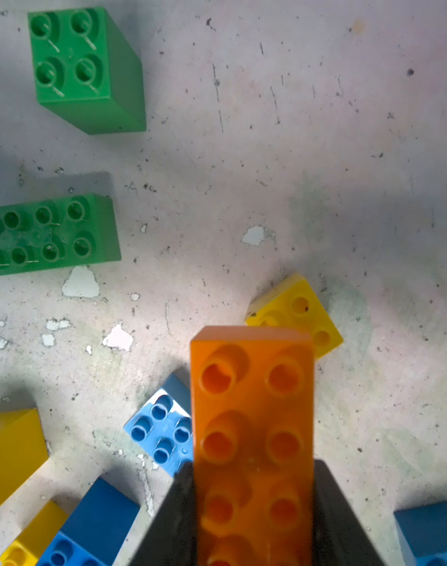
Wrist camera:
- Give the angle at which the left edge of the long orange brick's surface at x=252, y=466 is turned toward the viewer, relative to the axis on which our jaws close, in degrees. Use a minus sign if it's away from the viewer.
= -1
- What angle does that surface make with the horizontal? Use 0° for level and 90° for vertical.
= 5 degrees
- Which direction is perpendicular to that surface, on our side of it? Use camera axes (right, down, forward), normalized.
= (-0.09, 0.02, -1.00)
